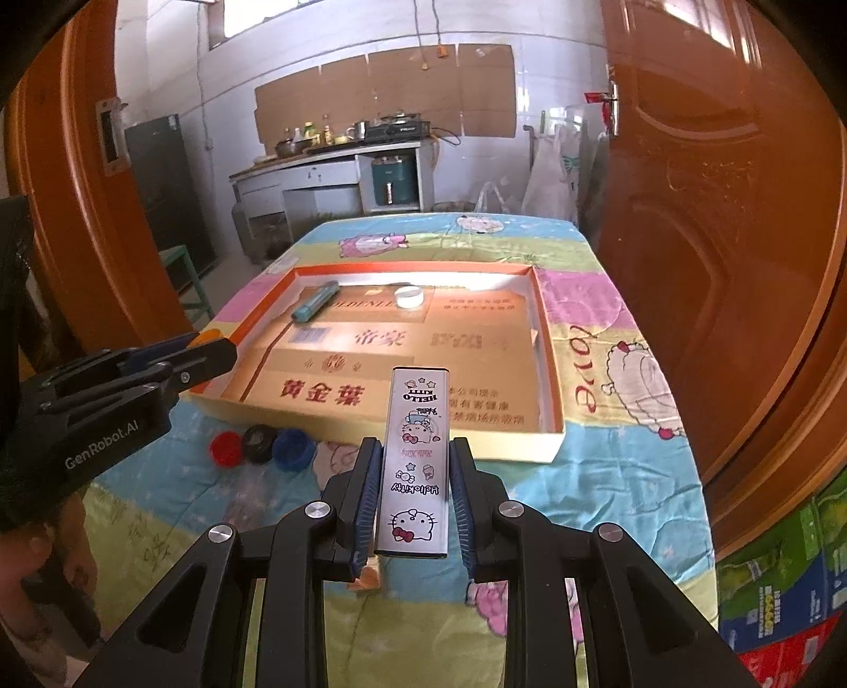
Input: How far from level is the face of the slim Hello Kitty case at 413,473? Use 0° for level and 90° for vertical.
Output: 12°
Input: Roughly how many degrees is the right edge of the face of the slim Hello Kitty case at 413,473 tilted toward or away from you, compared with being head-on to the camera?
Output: 2° toward
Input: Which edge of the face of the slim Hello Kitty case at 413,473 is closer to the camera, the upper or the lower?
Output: Lower
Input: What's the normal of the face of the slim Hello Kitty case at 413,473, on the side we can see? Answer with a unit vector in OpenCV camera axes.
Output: x=-0.01, y=-0.65, z=-0.76
